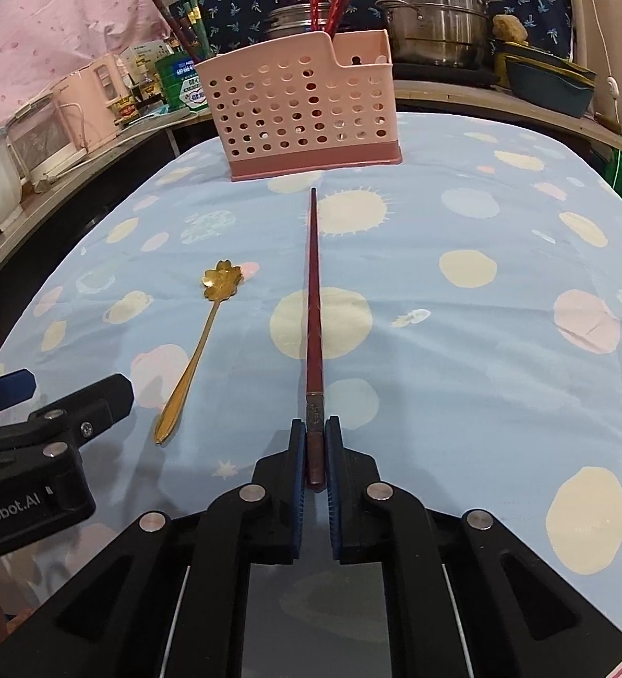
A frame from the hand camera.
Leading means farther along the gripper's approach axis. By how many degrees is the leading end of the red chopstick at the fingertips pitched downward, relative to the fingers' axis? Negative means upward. -36
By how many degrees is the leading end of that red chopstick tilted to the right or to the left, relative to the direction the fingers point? left by 1°
